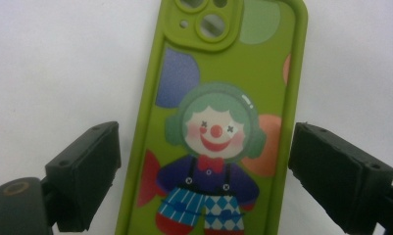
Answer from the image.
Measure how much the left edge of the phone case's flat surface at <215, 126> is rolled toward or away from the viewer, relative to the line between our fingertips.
1 degree away from the viewer

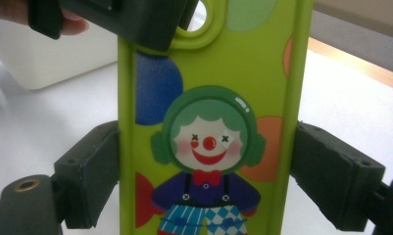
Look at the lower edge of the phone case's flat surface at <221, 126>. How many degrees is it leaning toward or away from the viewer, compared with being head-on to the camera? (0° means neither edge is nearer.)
7 degrees away from the viewer

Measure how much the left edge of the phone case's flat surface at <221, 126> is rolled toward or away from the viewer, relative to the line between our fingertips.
1 degree away from the viewer

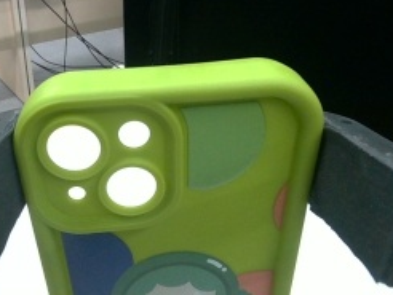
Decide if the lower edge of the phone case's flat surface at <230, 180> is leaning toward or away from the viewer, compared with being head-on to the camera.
away from the viewer

